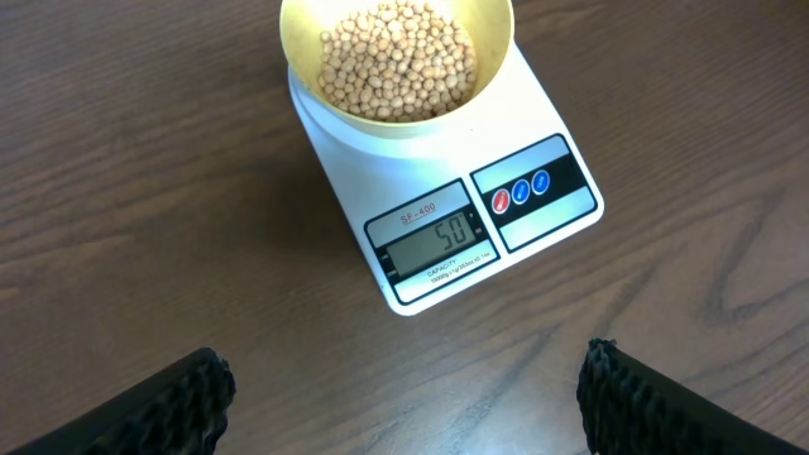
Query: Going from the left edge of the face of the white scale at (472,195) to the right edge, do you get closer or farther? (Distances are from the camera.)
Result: Farther
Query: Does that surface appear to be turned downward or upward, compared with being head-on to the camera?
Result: Upward
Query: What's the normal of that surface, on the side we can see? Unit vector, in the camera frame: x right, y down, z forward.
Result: (0.08, -0.13, -0.99)
